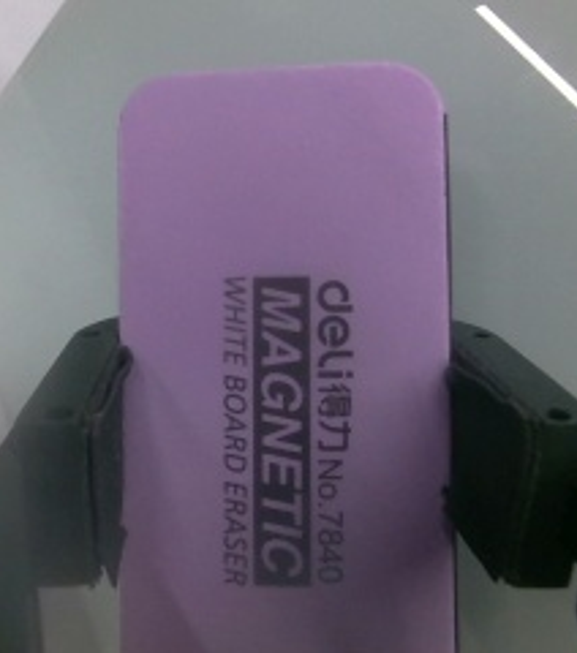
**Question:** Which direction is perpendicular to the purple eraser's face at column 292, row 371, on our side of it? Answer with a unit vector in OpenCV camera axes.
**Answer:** [-0.03, -0.02, -1.00]

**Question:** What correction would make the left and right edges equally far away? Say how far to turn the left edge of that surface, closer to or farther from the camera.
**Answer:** turn it closer to the camera by 1°

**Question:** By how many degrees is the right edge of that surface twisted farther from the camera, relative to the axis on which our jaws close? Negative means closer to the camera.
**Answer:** -8

